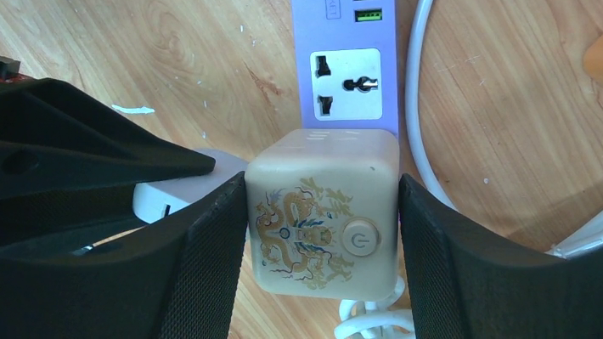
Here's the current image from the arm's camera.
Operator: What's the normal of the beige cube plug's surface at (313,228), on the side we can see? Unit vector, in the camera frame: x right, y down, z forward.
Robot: (-0.29, 0.31, -0.90)
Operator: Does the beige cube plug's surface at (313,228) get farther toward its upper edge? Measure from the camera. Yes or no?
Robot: No.
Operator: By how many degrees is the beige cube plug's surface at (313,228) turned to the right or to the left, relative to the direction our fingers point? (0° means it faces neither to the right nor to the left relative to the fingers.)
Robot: 14° to the left.
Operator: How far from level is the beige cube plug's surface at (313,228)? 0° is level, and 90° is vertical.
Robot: 3°.
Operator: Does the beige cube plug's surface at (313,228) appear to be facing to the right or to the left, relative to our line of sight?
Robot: To the left.
